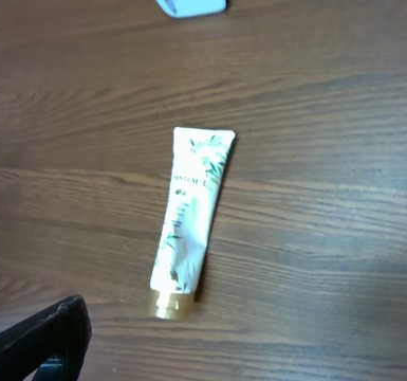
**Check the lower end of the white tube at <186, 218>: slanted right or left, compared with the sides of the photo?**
Left

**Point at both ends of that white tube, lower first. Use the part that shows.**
<167, 318> and <205, 125>

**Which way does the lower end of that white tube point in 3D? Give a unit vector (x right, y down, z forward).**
(-0.18, 0.96, -0.20)

